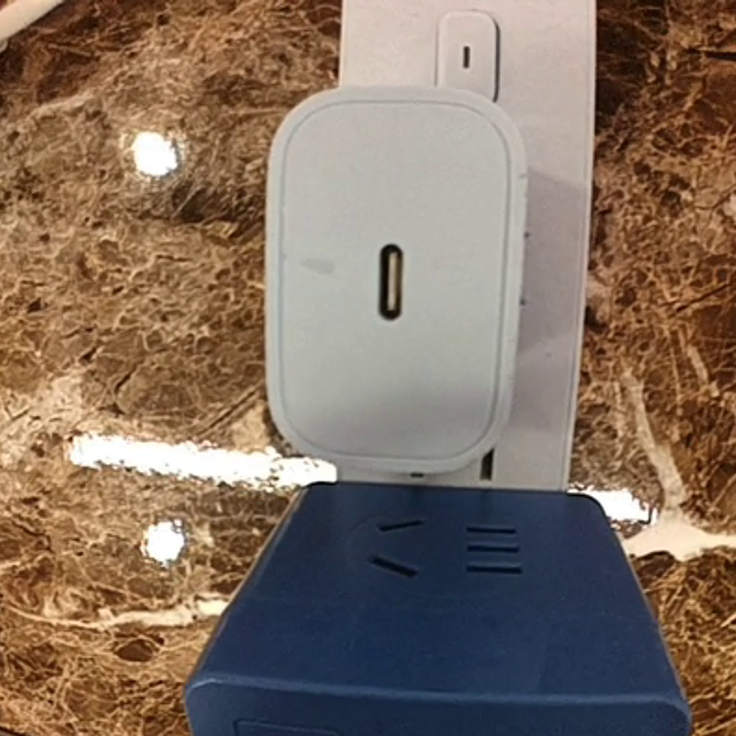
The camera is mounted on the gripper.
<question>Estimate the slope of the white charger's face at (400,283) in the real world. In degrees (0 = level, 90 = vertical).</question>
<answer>1 deg</answer>
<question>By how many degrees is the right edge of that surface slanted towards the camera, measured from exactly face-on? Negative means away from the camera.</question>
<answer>4</answer>
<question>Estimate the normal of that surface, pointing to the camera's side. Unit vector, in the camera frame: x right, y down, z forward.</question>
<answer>[-0.12, 0.21, -0.97]</answer>
